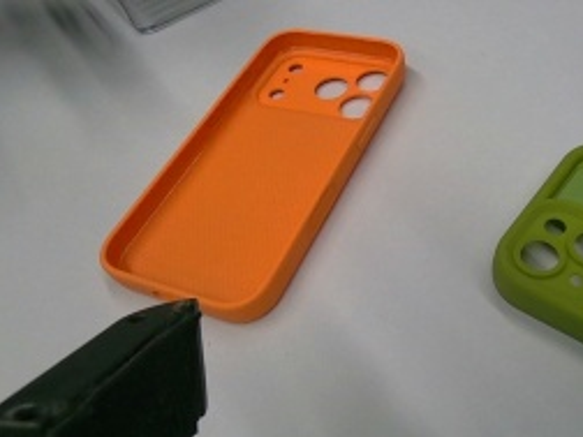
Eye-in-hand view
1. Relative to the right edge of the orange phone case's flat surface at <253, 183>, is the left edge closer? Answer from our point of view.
No.
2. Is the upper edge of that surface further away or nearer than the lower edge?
Further away.
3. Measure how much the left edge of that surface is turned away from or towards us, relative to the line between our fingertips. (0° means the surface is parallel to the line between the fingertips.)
7 degrees away from us.
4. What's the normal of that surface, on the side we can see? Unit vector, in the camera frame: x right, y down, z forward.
[-0.28, -0.62, -0.73]
